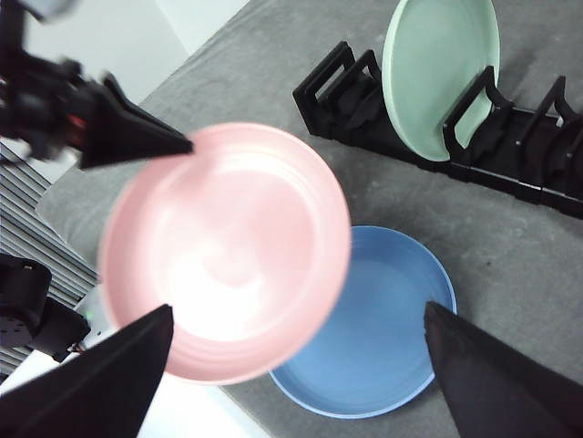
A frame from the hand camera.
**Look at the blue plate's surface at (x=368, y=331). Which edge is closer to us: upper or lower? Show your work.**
Normal (right, down, forward): x=-0.37, y=-0.59, z=-0.72
Result: lower

